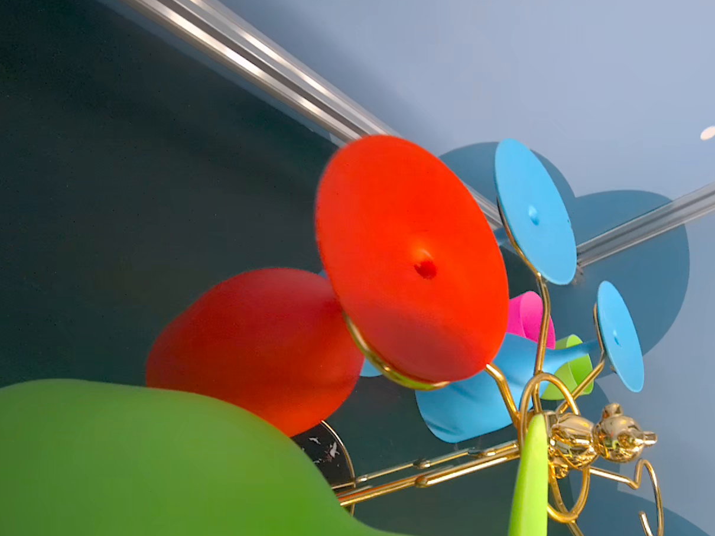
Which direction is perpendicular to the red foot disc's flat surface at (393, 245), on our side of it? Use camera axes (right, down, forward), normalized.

x=0.48, y=-0.36, z=-0.80

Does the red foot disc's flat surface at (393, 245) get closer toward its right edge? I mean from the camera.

No

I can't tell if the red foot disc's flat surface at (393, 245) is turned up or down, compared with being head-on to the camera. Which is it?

Up

